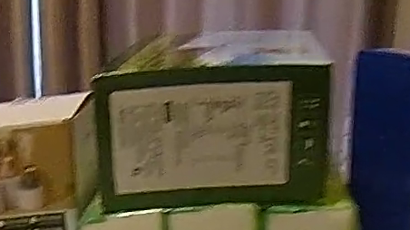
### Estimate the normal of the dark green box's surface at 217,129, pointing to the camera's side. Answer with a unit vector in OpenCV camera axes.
x=-0.07, y=0.21, z=-0.98

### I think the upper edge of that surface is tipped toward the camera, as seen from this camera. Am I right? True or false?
True

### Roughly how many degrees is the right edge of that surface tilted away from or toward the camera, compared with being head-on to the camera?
3 degrees toward the camera

